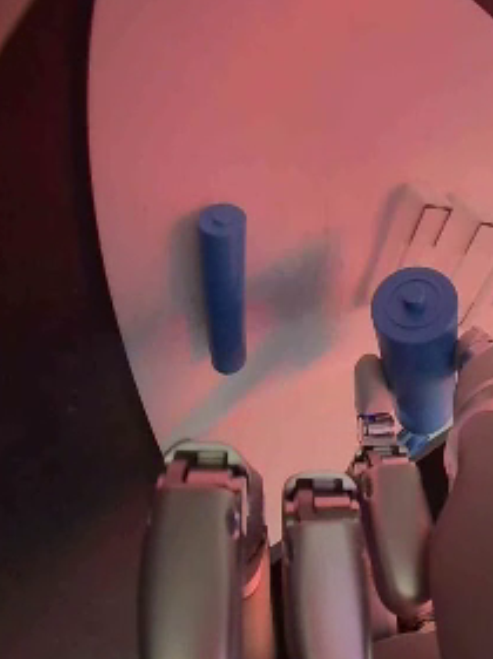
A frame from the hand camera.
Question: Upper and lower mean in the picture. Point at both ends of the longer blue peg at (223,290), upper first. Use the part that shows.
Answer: (222,204) and (230,374)

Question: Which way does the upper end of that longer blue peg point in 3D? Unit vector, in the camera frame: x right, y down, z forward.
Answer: [-0.04, -0.74, -0.67]

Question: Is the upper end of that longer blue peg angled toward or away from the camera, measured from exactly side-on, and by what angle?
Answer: 38 deg toward

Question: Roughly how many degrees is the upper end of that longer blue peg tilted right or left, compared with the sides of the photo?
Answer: 3 deg left

